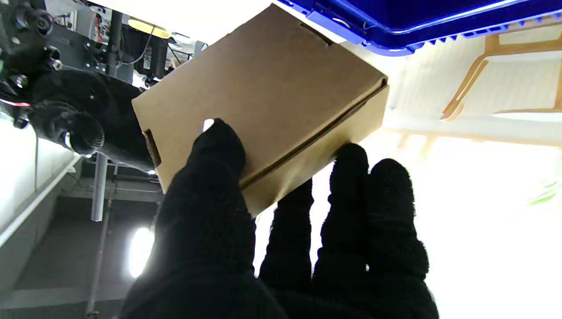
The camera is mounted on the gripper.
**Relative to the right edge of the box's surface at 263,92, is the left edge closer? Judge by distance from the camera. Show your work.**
Normal (right, down, forward): x=-0.28, y=-0.47, z=-0.84
Result: no

